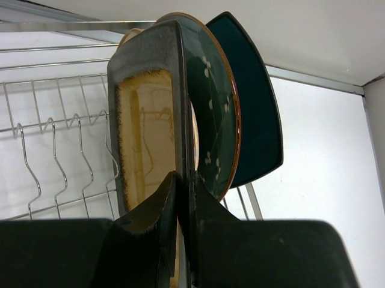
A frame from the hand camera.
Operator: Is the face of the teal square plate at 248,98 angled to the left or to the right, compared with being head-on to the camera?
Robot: left
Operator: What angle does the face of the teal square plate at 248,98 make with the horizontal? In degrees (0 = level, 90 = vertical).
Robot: 61 degrees
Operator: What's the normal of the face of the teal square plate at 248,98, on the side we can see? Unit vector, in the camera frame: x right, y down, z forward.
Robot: [-0.62, 0.09, -0.78]
